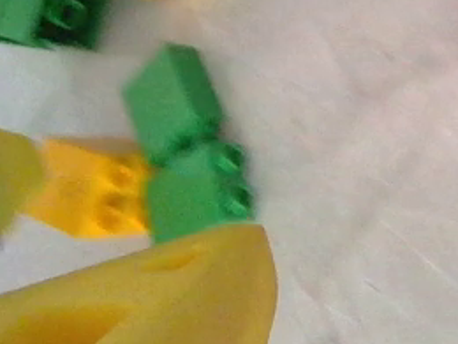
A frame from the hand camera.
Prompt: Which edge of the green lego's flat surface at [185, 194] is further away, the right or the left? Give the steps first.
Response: Normal (right, down, forward): [-0.74, -0.02, -0.68]
Result: the left edge

